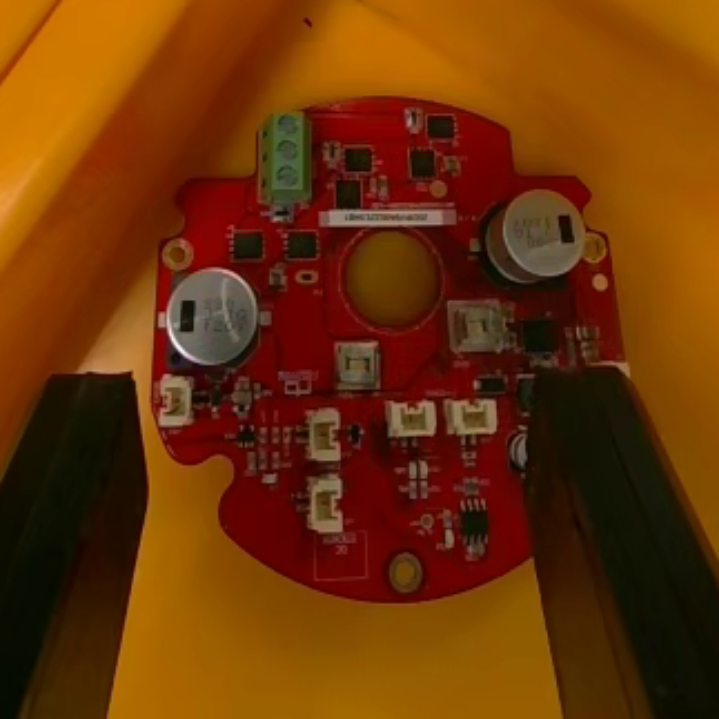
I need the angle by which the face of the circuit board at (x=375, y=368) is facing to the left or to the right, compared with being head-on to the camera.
right by 6°
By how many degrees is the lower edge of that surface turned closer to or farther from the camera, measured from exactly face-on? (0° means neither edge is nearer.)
closer by 1°
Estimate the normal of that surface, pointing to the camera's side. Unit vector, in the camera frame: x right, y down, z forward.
[0.09, -0.03, -1.00]
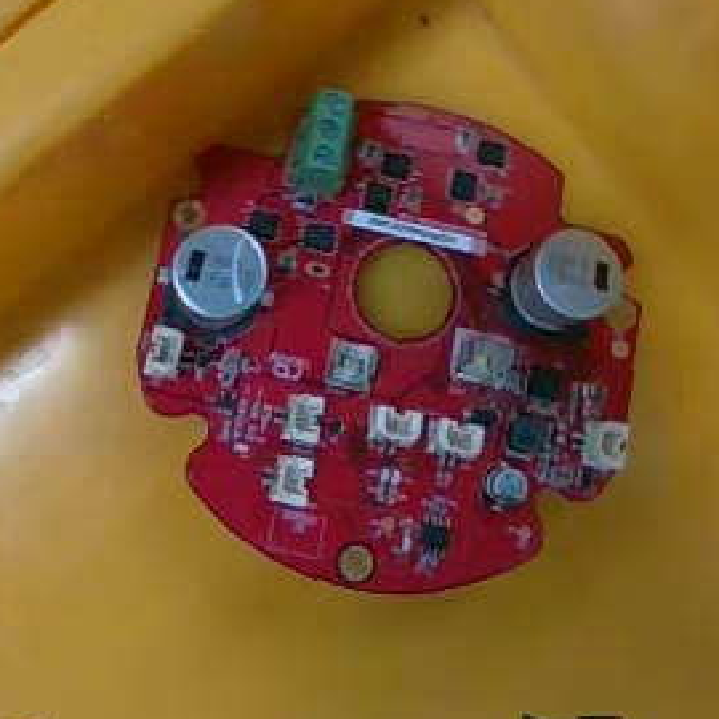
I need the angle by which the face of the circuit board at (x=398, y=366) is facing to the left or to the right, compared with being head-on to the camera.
right by 12°
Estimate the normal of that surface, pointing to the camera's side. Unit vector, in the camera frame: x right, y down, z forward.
[0.17, -0.13, -0.98]
